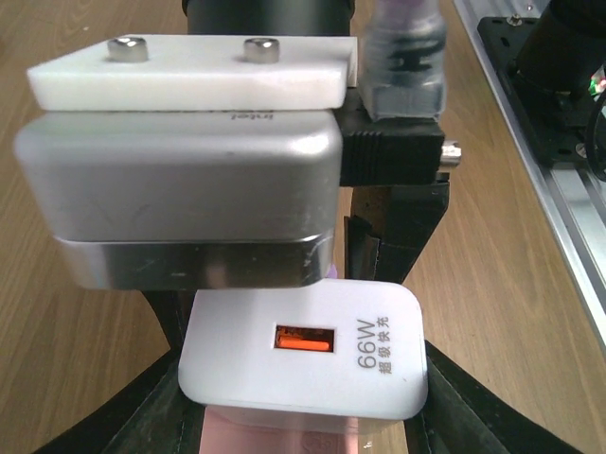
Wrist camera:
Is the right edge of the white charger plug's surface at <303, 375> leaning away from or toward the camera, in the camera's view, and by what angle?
3 degrees toward the camera
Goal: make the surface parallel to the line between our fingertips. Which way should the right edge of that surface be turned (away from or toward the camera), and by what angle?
turn it 2 degrees away from the camera
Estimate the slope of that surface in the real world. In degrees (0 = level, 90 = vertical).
6 degrees
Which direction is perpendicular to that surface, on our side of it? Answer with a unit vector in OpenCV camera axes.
(-0.05, -0.47, -0.88)
